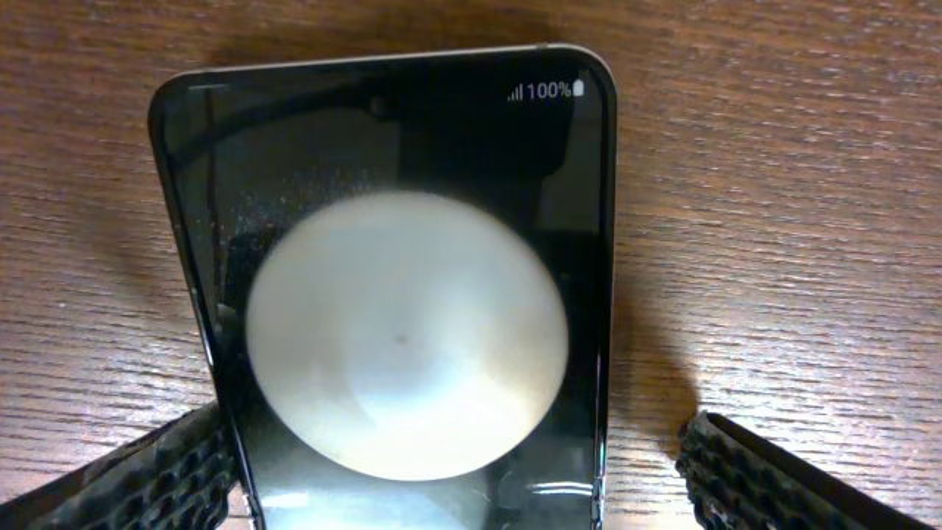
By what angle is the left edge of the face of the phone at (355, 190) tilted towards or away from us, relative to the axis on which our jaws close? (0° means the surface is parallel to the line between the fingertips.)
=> 1 degree away
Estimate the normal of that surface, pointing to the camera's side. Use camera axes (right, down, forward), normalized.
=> (-0.02, 0.15, -0.99)
